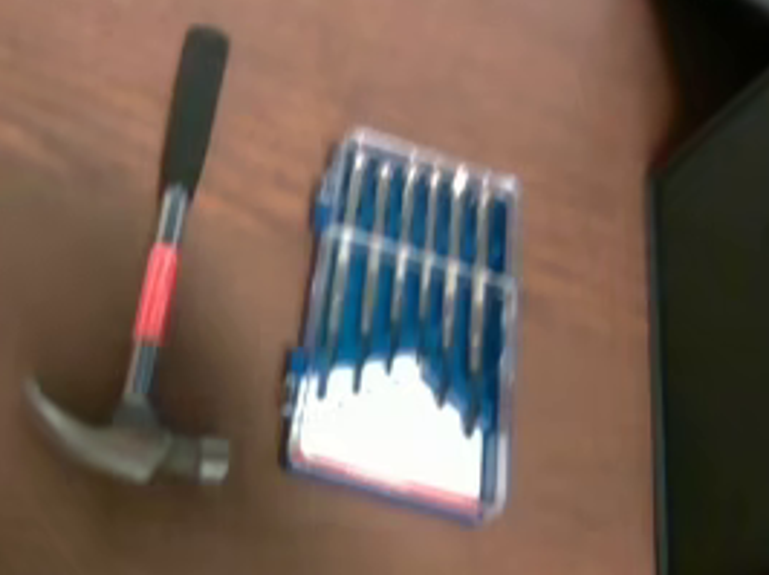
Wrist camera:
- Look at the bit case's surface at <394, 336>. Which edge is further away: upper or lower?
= The upper edge.
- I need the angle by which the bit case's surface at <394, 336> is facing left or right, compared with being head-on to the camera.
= Right by 25 deg.
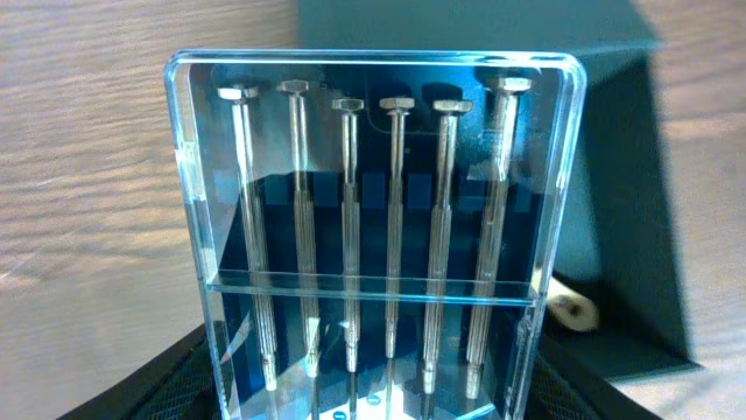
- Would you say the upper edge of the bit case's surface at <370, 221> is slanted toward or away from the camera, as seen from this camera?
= Toward the camera.
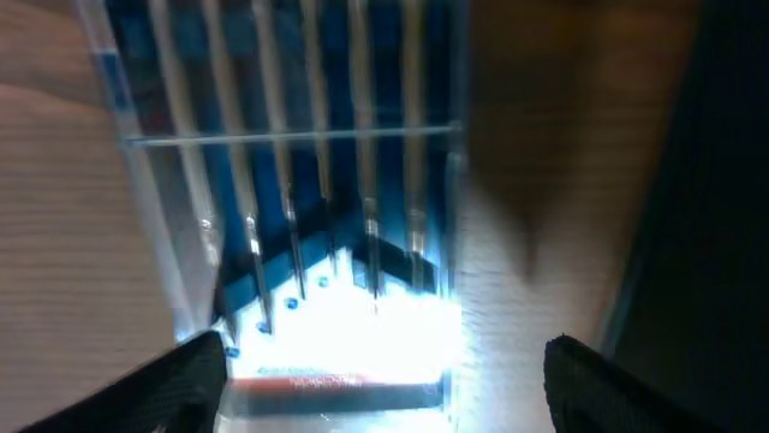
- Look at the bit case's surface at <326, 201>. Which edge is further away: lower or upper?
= The lower edge.
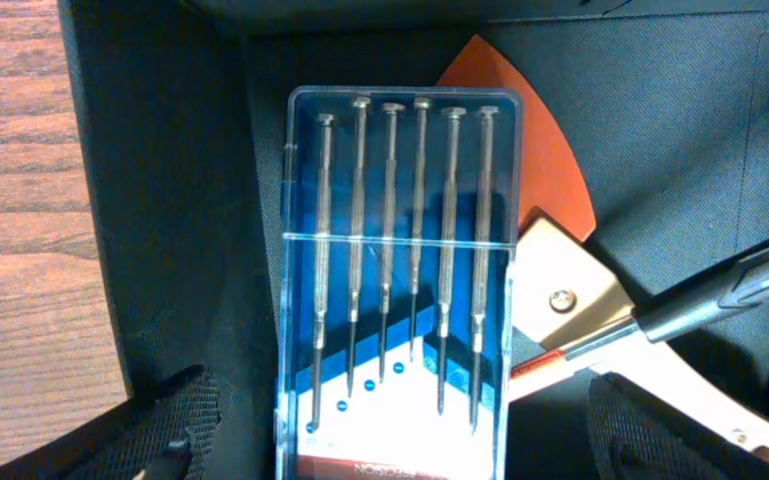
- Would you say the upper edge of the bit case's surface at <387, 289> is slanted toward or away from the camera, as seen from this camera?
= Toward the camera.
